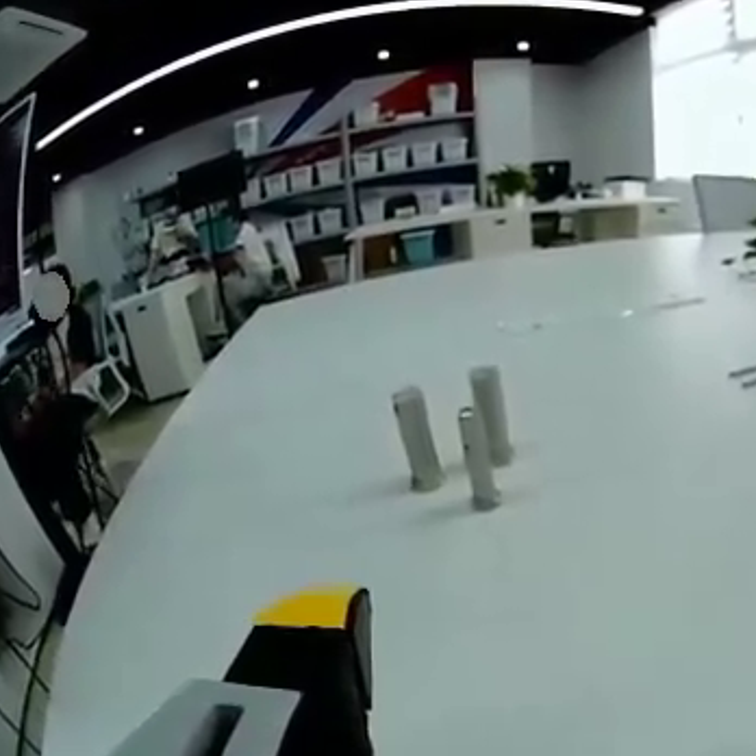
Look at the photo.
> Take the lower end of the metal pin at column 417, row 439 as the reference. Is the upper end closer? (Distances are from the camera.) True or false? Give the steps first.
Ends: upper column 405, row 388; lower column 430, row 490
Axis, lower to upper (right, down, forward): x=-0.22, y=-0.92, z=-0.32
Result: true
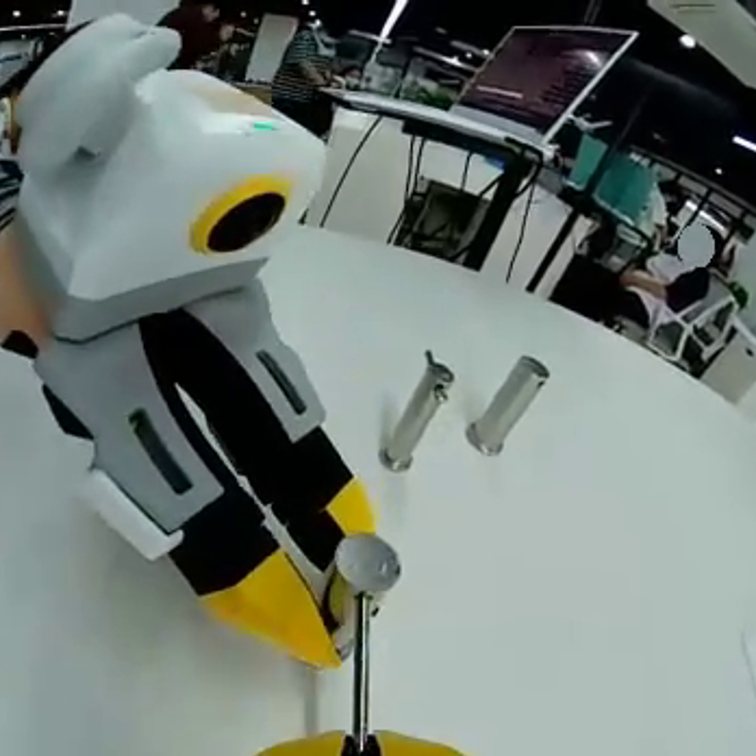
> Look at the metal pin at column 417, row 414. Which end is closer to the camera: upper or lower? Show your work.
Ends: upper column 448, row 362; lower column 387, row 467
Axis, lower to upper (right, down, forward): x=0.34, y=-0.74, z=-0.58
Result: upper
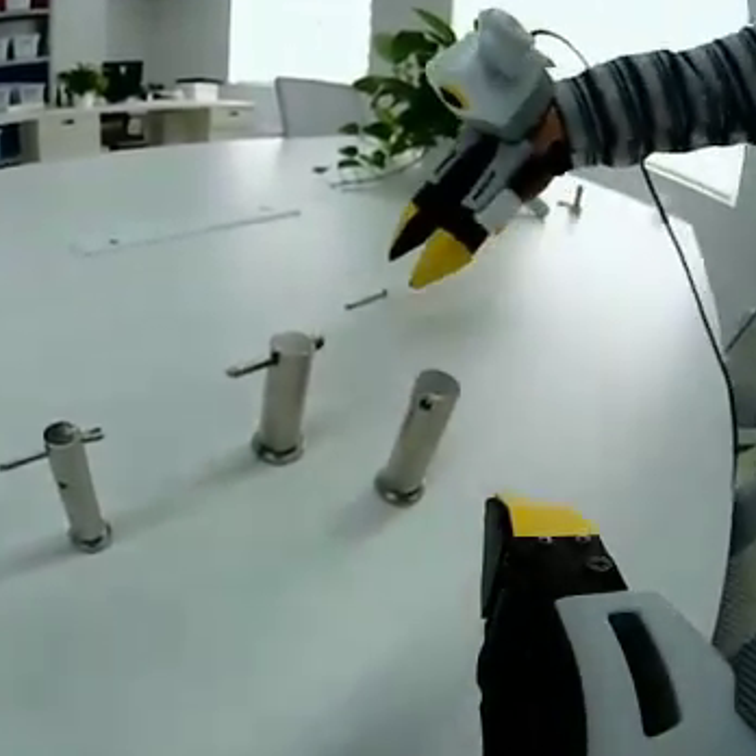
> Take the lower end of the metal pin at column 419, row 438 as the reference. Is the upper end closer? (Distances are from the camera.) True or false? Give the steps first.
Ends: upper column 445, row 372; lower column 391, row 502
Axis, lower to upper (right, down, forward): x=0.21, y=-0.79, z=-0.58
Result: true
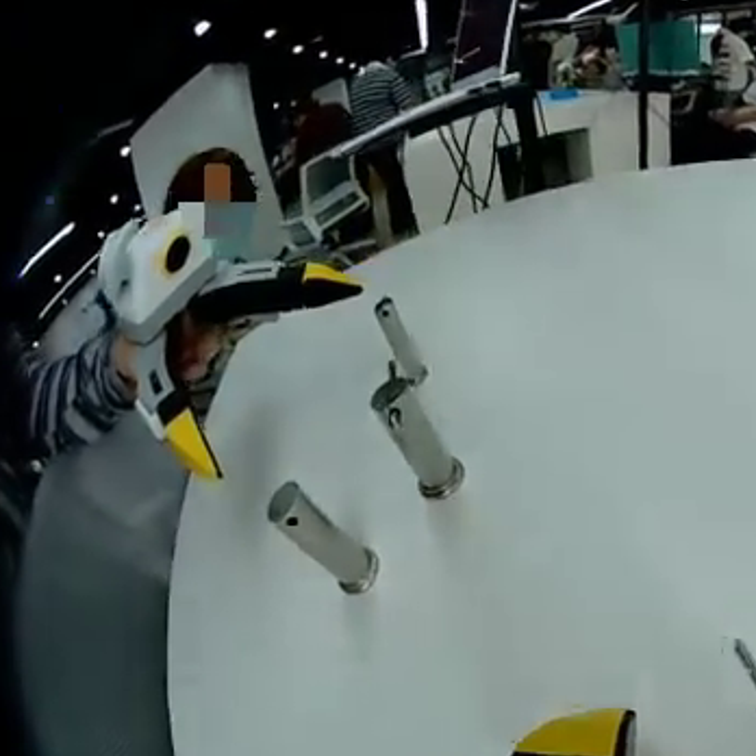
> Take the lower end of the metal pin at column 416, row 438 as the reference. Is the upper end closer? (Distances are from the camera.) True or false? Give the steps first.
Ends: upper column 383, row 383; lower column 452, row 493
Axis, lower to upper (right, down, forward): x=-0.46, y=-0.73, z=-0.50
Result: true
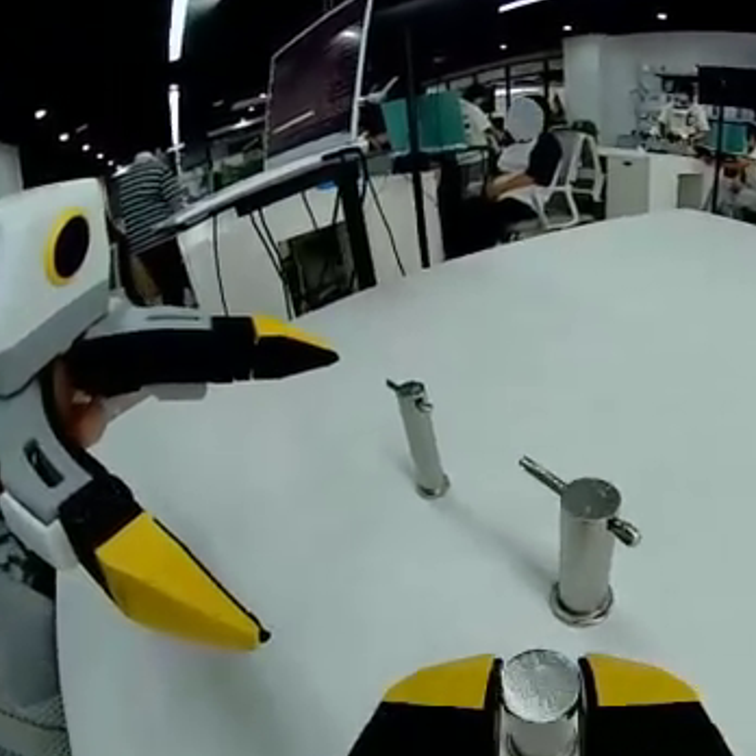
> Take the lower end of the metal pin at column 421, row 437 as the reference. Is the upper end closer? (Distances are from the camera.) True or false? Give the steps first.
Ends: upper column 408, row 376; lower column 435, row 497
Axis, lower to upper (right, down, forward): x=-0.22, y=-0.85, z=-0.48
Result: true
